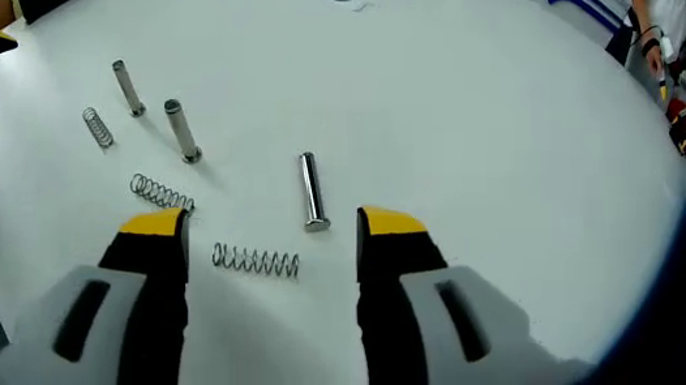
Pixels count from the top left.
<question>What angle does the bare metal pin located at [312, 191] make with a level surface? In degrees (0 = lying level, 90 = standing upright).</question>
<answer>6°</answer>
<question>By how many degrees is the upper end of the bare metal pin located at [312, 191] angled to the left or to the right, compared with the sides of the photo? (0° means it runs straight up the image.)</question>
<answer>10° left</answer>
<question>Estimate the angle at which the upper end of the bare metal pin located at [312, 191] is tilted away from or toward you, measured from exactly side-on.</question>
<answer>32° away</answer>
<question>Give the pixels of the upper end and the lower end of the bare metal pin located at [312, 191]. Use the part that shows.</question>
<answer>[305, 152] and [319, 231]</answer>
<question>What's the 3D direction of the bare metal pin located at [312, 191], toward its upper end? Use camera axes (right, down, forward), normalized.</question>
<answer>(-0.22, -0.84, 0.50)</answer>
